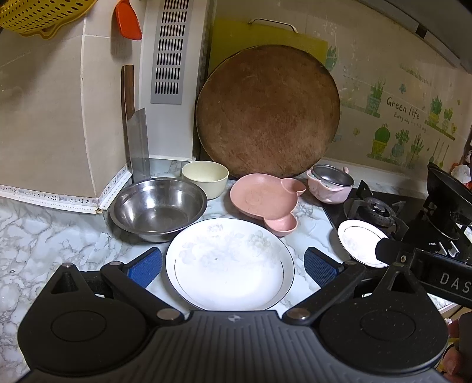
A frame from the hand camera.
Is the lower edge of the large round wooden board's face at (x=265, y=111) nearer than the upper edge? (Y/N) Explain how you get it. Normal (right, down, forward): x=0.12, y=0.58, z=-0.81
Result: N
